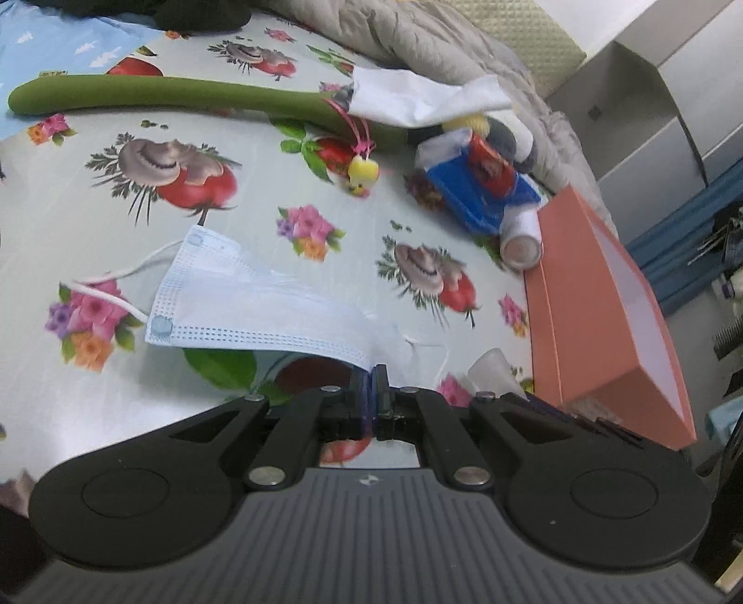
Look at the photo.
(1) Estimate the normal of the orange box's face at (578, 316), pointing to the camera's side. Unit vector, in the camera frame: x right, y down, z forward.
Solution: [-0.81, -0.52, -0.27]
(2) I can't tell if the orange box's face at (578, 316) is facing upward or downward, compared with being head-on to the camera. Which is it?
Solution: Up
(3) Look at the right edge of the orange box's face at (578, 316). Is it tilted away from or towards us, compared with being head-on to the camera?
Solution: Towards
